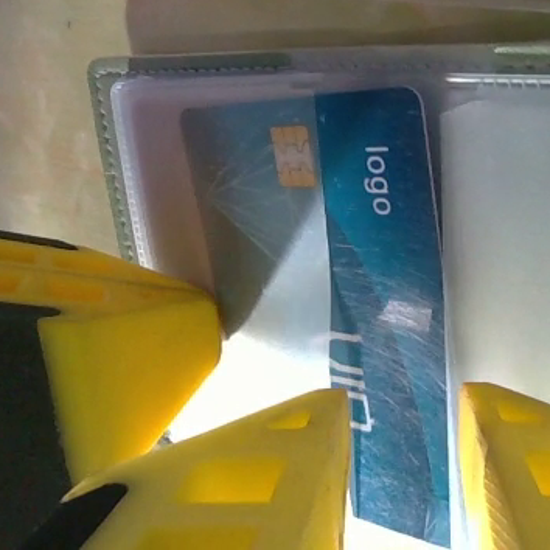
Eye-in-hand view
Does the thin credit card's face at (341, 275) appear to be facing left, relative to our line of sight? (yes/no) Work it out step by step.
Normal (right, down, forward): (-0.65, 0.34, -0.67)
Result: yes

